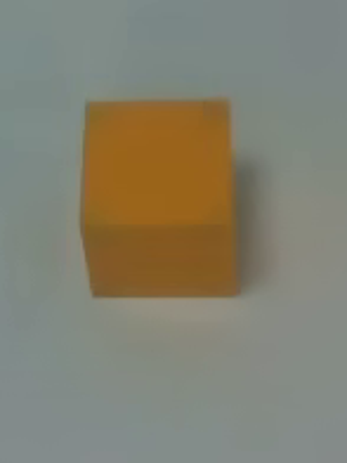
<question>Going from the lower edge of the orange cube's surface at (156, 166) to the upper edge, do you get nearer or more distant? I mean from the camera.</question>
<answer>More distant.</answer>
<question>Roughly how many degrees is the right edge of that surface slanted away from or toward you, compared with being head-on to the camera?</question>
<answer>Toward by 2 degrees.</answer>
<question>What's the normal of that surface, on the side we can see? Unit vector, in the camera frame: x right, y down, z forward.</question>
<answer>[-0.02, -0.54, -0.84]</answer>
